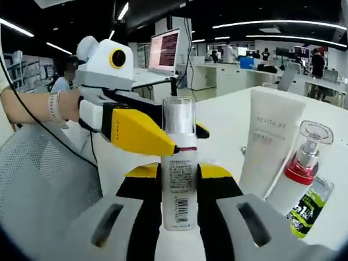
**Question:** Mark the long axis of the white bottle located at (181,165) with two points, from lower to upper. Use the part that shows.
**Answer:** (179,231) and (183,97)

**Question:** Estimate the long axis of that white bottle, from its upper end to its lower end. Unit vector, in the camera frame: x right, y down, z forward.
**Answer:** (-0.03, 1.00, -0.03)

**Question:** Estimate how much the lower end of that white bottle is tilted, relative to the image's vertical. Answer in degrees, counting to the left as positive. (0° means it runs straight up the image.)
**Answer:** 2

